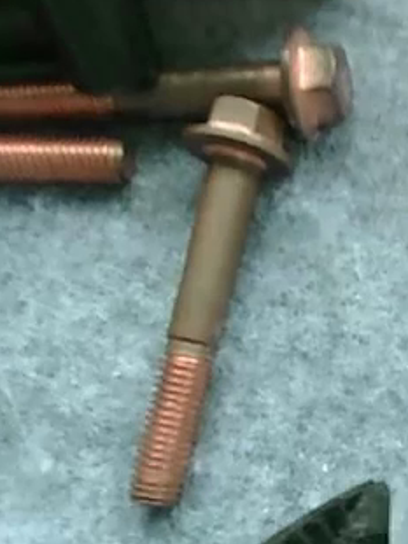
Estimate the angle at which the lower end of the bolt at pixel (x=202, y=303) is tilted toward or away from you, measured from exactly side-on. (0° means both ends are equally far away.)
toward me by 6 degrees
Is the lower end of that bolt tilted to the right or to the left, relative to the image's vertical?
to the left
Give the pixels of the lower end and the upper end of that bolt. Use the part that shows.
(x=153, y=507) and (x=250, y=101)
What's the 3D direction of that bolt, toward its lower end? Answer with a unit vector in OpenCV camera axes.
[-0.23, 0.96, -0.14]
